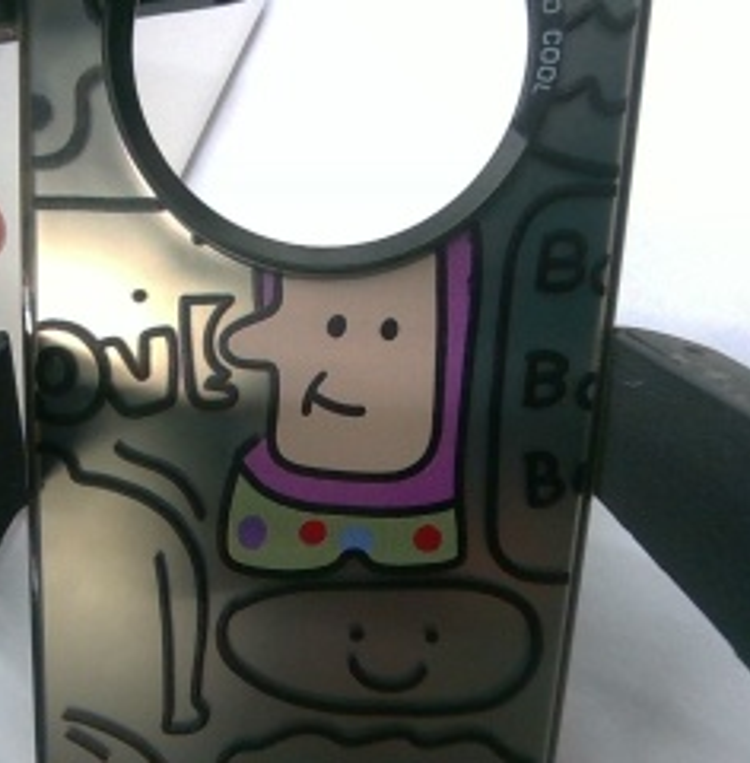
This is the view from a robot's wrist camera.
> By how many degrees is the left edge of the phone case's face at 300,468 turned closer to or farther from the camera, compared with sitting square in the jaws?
Farther from the camera by 2 degrees
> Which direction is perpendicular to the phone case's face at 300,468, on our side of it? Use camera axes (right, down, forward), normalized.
(0.14, 0.05, -0.99)
